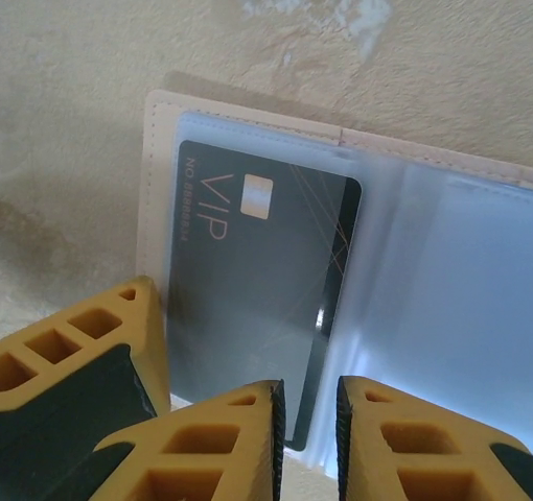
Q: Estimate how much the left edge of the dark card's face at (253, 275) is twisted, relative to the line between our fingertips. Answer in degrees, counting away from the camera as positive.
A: 17
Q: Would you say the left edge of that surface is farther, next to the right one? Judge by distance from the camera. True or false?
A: true
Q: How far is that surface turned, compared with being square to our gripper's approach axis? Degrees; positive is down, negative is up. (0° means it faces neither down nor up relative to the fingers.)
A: -13
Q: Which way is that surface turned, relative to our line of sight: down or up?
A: down
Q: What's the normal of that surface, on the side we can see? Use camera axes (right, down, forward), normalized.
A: [-0.40, 0.24, -0.88]
